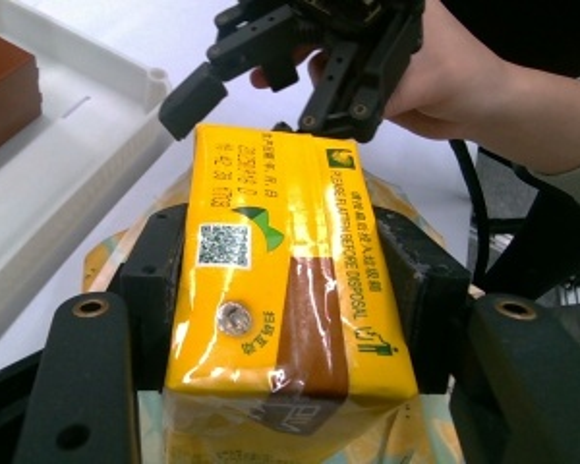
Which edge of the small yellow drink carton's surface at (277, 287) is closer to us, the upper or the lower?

Lower

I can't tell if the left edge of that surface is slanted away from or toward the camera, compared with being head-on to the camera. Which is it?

Toward

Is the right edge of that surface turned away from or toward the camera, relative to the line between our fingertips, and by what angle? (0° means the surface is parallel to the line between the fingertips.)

6 degrees away

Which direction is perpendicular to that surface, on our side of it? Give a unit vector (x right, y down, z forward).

[0.21, -0.59, -0.78]

